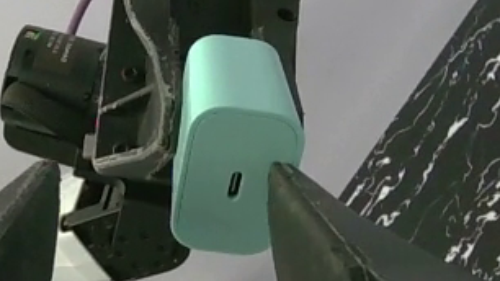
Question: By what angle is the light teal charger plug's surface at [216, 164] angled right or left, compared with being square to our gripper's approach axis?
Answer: Left by 1°

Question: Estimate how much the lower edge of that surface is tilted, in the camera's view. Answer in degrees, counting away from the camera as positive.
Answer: 34

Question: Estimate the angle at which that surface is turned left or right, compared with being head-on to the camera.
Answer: Right by 4°

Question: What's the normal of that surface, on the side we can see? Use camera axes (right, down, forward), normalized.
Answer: [0.10, 0.52, -0.85]

